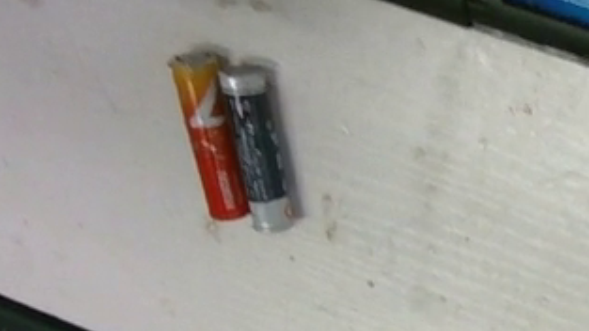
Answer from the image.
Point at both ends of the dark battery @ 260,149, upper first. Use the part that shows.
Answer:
244,65 and 276,231
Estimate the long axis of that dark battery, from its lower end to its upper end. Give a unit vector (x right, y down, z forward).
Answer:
[-0.12, -0.93, -0.35]
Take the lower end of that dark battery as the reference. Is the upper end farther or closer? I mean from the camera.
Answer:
Closer.
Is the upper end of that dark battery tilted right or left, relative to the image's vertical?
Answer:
Left.
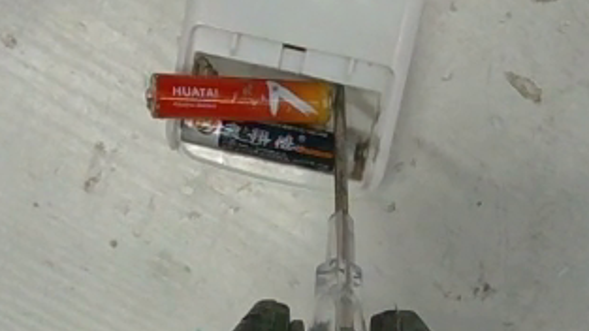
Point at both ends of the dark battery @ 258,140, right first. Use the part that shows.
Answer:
335,152 and 179,128
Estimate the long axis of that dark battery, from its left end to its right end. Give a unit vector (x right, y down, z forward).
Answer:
[0.98, 0.15, -0.11]
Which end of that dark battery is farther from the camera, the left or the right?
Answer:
The left end.
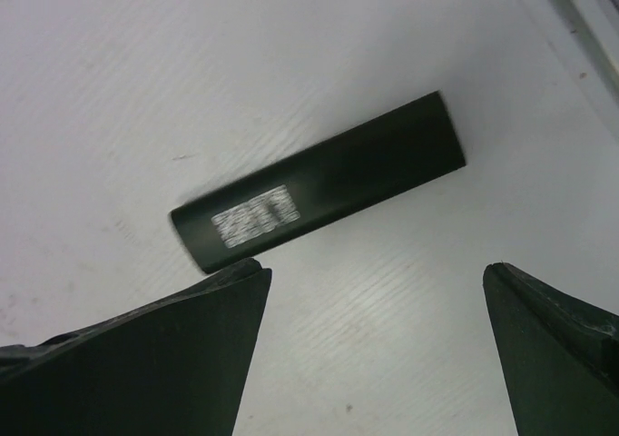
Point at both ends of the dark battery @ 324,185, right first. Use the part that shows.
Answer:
454,128 and 185,248
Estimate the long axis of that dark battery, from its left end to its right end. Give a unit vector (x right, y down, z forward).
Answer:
[0.88, -0.39, -0.25]
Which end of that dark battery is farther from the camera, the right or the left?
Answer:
The left end.
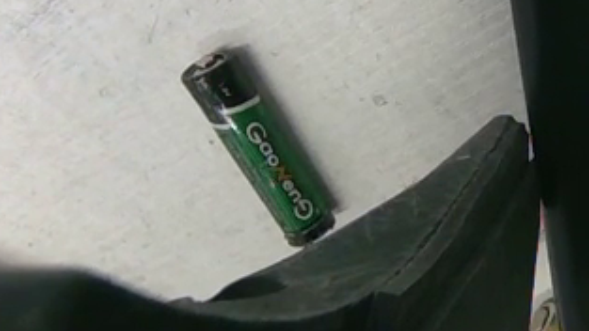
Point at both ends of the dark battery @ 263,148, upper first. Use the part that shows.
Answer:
206,58 and 319,235
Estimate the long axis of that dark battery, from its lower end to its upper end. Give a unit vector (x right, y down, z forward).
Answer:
[-0.47, -0.78, -0.41]
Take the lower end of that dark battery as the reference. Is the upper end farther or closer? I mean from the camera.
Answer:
Closer.
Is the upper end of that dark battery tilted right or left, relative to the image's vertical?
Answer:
Left.
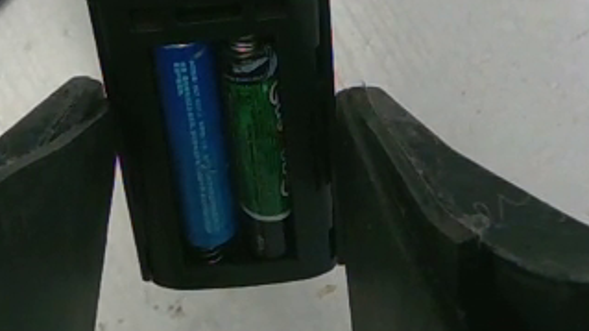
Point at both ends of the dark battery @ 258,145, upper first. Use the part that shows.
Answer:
246,37 and 270,258
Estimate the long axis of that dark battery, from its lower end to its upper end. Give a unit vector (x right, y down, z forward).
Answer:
[-0.08, -0.85, -0.52]
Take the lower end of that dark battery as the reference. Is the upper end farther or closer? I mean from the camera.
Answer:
Closer.
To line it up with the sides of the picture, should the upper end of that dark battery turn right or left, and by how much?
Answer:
Turn it right by 6 degrees.
